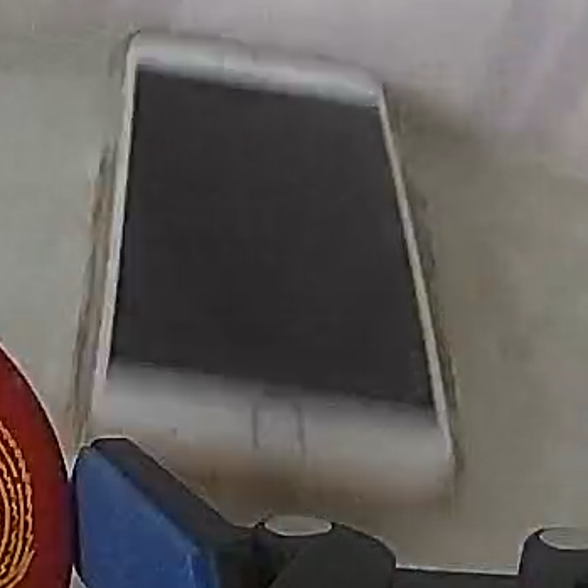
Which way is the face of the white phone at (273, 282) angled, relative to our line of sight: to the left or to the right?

right

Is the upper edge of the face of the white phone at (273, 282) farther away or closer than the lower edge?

farther away

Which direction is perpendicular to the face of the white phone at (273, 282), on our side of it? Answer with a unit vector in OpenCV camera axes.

x=0.31, y=-0.72, z=-0.62

